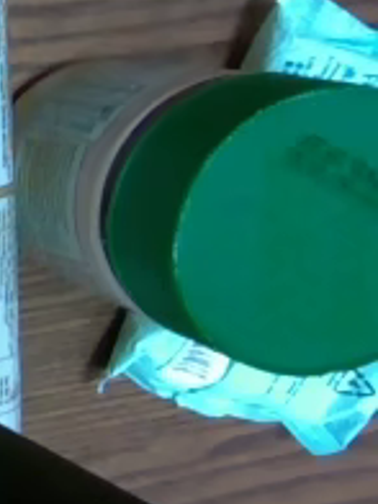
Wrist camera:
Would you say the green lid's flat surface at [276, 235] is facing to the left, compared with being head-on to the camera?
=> nope
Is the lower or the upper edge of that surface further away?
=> the lower edge
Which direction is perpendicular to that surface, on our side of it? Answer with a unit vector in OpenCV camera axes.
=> (0.59, 0.23, -0.77)
